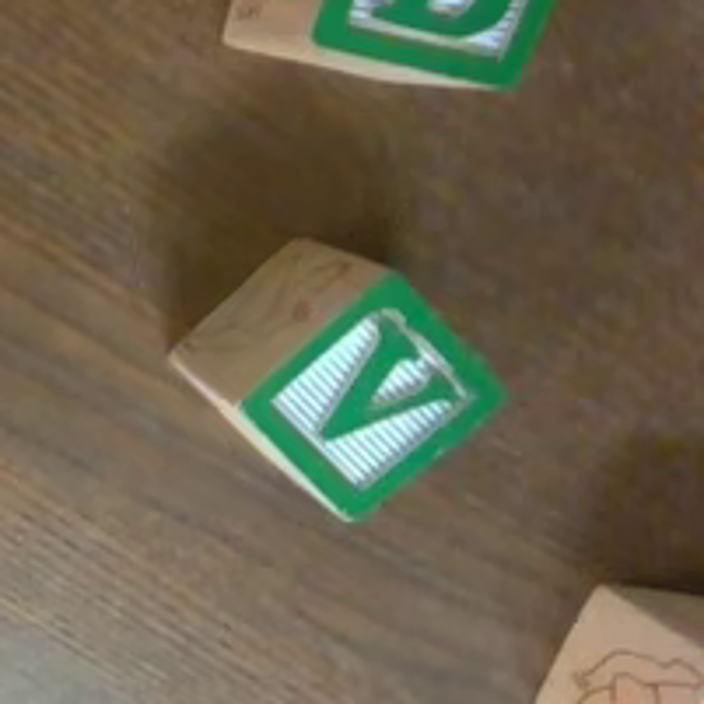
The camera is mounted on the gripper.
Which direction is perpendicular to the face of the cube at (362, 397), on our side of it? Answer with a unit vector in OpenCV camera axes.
(0.43, 0.27, -0.86)
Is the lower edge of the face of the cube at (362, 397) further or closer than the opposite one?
further
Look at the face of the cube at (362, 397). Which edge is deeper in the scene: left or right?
the right edge
